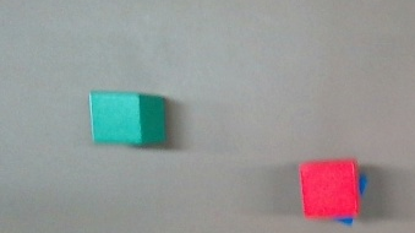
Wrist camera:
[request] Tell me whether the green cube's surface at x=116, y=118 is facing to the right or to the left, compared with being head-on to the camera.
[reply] to the left
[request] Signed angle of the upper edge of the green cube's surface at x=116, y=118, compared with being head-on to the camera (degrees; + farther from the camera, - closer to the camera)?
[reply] -1
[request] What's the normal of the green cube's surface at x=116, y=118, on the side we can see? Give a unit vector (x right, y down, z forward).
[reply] (-0.34, 0.00, -0.94)
